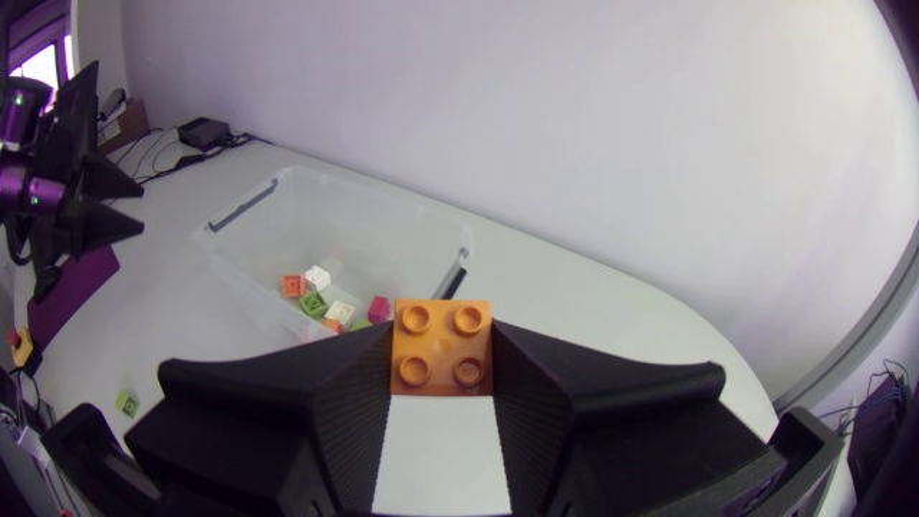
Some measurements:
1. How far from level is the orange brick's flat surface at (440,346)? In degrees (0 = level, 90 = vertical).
32 deg
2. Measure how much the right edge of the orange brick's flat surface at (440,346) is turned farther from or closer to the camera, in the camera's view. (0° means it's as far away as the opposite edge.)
0 deg
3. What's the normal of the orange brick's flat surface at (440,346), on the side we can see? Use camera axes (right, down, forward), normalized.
[0.05, -0.26, -0.96]
